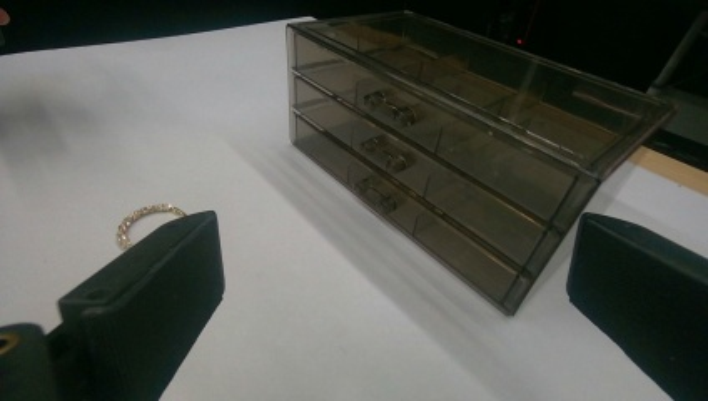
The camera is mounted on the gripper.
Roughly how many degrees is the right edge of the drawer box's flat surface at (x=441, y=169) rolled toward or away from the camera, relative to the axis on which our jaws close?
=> 49° toward
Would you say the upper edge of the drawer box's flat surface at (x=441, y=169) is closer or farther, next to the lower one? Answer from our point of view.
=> closer
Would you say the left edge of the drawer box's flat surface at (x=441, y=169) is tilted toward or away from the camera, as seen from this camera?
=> away
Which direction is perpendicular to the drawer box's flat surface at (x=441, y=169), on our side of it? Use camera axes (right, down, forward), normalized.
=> x=-0.75, y=0.36, z=-0.56
